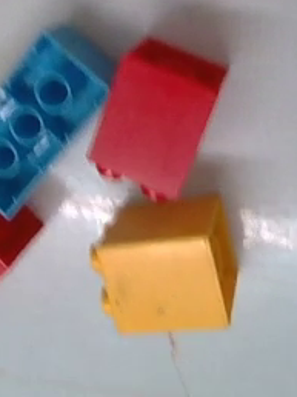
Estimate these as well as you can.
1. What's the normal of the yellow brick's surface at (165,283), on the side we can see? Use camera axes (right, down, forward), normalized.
x=-0.23, y=0.40, z=-0.89
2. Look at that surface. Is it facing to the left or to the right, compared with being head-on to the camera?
to the left
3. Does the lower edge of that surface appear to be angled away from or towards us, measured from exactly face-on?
away from us
